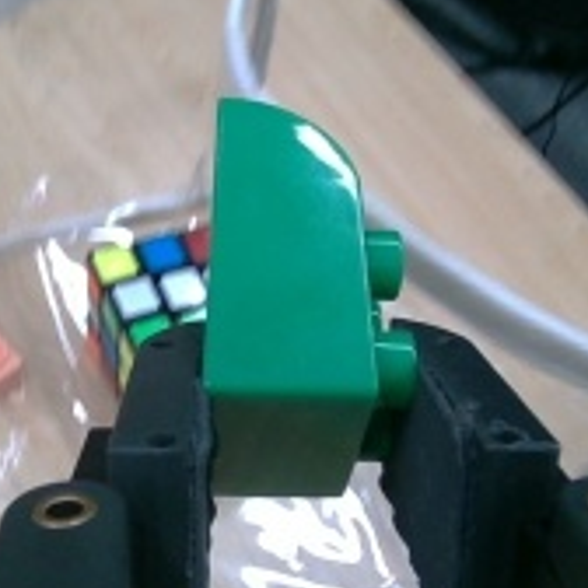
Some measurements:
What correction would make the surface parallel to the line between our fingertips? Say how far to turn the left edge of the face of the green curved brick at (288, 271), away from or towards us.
Turn it away from us by 1 deg
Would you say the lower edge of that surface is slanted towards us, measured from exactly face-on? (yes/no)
Yes
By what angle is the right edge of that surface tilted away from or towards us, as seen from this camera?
Away from us by 5 deg
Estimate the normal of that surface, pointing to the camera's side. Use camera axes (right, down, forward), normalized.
(0.08, -0.55, -0.83)
